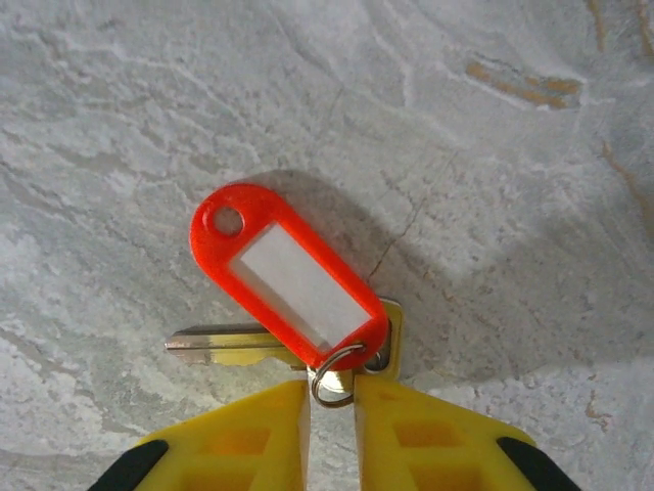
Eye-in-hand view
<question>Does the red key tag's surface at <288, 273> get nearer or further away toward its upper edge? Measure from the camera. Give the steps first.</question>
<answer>Normal (right, down, forward): x=0.07, y=0.31, z=-0.95
Result: nearer</answer>
